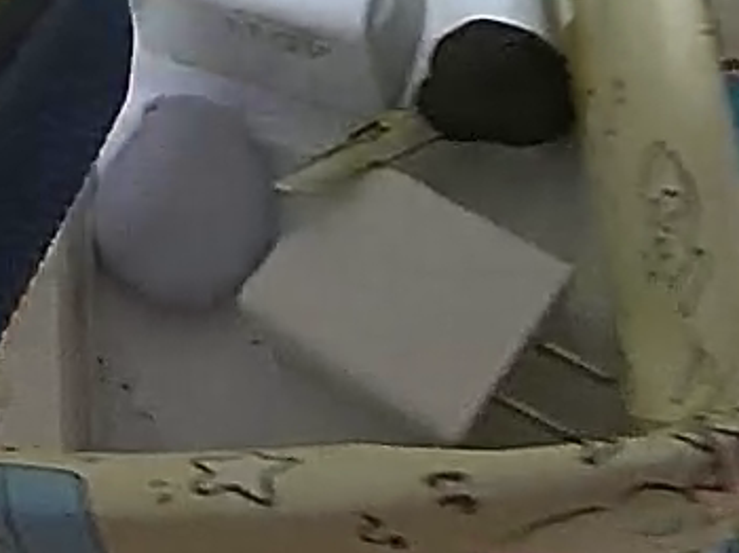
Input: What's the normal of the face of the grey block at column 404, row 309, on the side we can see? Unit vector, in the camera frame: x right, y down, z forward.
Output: [-0.11, -0.30, -0.95]
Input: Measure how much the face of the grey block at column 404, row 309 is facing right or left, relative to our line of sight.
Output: 5° left
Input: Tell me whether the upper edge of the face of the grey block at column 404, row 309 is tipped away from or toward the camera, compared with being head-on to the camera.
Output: away
